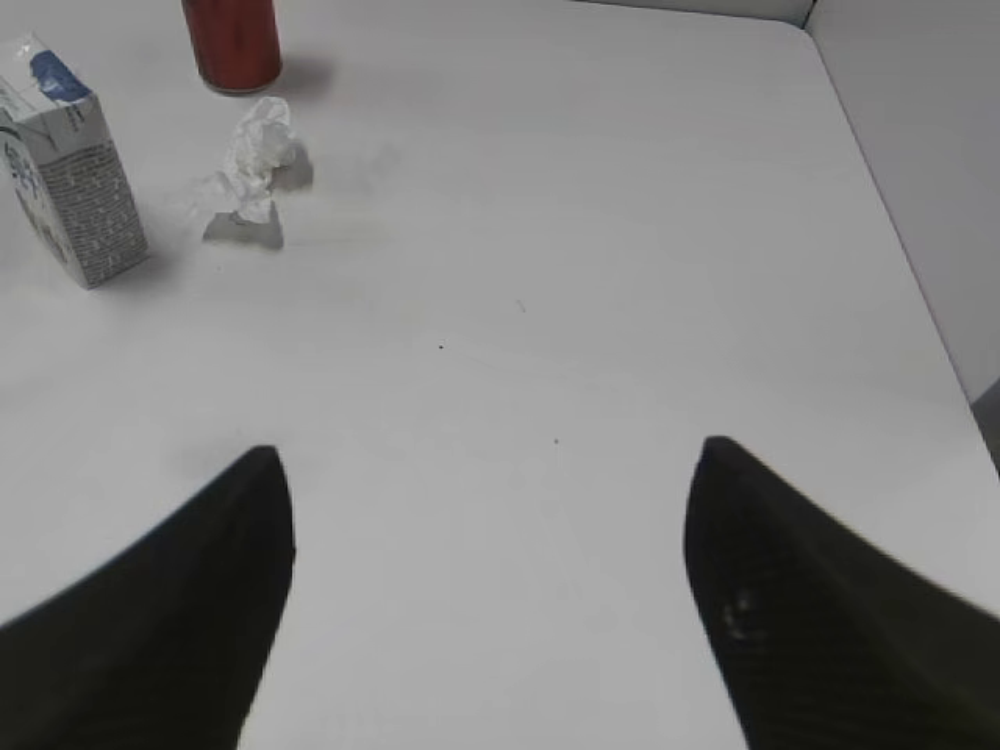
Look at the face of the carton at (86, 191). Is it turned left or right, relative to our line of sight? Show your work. Normal (right, down, forward): [0.74, 0.57, -0.36]
Result: right
